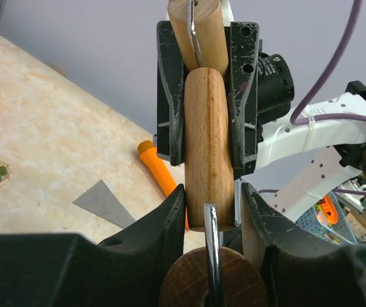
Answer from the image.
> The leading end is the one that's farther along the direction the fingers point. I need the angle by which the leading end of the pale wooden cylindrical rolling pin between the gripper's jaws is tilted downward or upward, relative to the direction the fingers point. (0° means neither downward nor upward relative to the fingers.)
14 degrees up
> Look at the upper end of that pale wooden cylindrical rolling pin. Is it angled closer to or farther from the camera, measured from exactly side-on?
Farther
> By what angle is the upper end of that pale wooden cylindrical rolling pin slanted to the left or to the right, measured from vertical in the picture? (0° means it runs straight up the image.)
2 degrees left
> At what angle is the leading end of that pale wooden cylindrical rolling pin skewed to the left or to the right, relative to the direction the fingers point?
3 degrees left
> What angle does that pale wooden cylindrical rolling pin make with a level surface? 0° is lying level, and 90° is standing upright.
21 degrees
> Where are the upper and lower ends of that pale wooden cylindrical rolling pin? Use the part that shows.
x=205, y=67 and x=211, y=231
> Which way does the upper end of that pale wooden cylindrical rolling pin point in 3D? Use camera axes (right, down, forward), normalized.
x=0.01, y=-0.90, z=0.44
